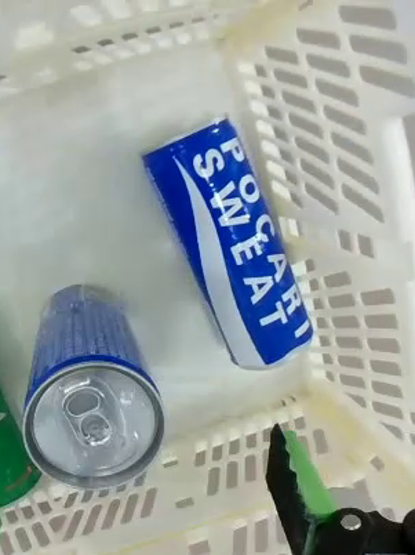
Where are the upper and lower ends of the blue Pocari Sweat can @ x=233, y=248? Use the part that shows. x=187, y=133 and x=273, y=365
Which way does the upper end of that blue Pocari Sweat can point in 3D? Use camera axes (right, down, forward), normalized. (-0.35, -0.90, -0.27)
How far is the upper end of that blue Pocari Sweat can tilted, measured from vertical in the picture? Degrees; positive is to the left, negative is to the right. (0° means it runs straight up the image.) 20
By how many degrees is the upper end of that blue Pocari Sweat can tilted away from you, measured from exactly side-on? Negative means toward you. -14
